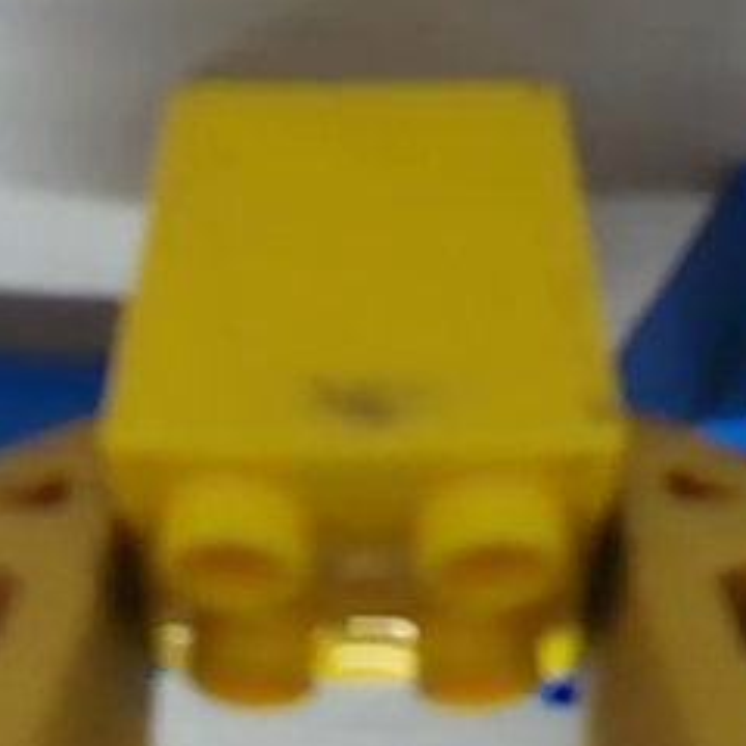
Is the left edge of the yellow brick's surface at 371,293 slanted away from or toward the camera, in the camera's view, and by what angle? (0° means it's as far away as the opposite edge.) toward by 1°
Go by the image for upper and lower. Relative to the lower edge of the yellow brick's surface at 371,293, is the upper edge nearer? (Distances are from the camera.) nope
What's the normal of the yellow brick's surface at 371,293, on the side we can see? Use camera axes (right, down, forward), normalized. [0.01, -0.68, -0.74]
